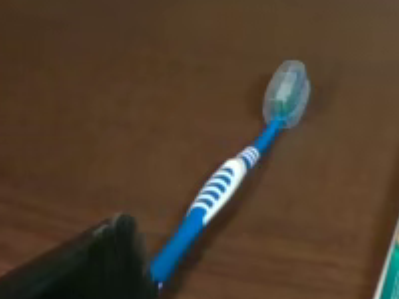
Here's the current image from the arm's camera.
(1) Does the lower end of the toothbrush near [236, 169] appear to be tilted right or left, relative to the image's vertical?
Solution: Left
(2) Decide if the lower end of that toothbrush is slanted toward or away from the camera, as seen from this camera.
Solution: Toward
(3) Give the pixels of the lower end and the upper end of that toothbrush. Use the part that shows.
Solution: [149, 280] and [313, 71]
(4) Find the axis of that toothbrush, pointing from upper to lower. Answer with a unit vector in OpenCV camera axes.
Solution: (-0.51, 0.61, -0.60)
